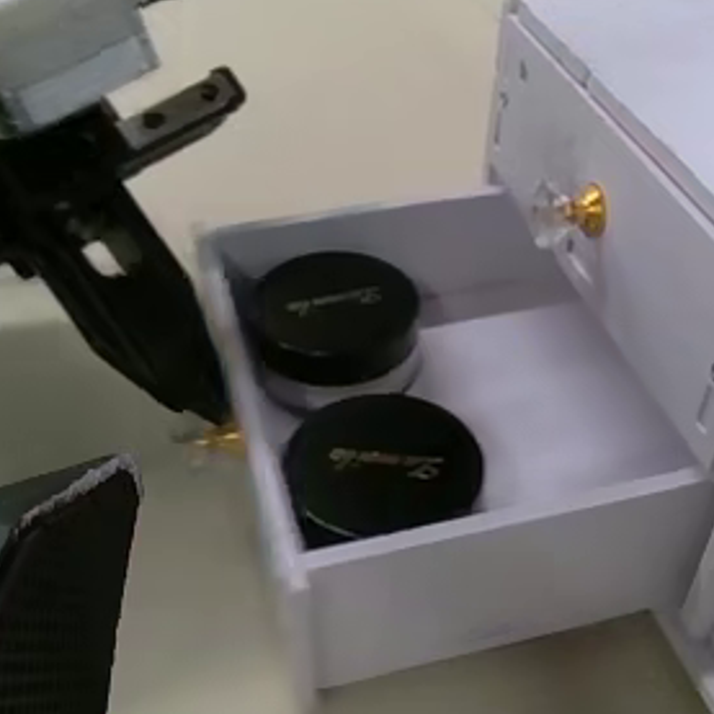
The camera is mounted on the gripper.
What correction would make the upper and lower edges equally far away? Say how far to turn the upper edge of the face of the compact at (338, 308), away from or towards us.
Turn it 46 deg towards us
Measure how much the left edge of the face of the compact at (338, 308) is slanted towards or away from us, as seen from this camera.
2 deg towards
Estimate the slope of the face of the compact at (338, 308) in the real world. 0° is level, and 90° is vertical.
7 deg
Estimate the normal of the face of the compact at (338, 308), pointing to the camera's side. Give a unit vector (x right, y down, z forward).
(0.04, -0.68, -0.73)
